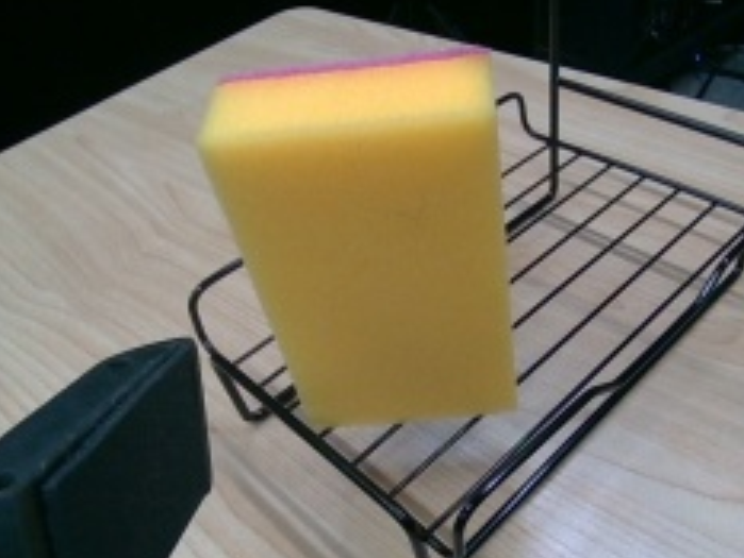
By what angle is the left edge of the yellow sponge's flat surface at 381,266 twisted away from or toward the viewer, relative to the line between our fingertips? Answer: 0 deg.
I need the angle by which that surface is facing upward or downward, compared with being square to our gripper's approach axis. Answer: 28 deg downward.
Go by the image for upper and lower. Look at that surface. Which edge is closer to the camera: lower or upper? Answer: The upper edge.
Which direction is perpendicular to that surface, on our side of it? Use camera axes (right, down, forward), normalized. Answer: x=-0.09, y=0.64, z=-0.76
